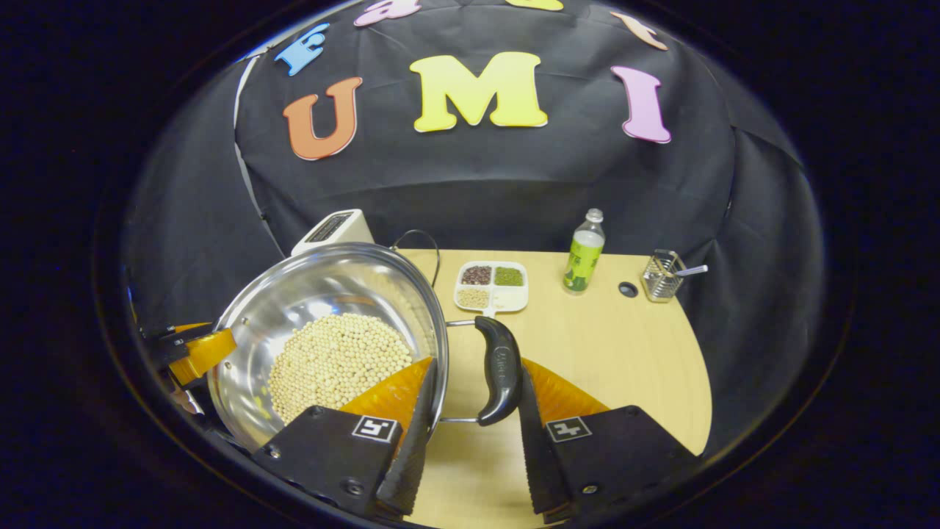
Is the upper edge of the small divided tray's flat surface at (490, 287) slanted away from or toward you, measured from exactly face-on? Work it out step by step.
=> Normal (right, down, forward): x=-0.07, y=-0.74, z=-0.67
Result: Away.
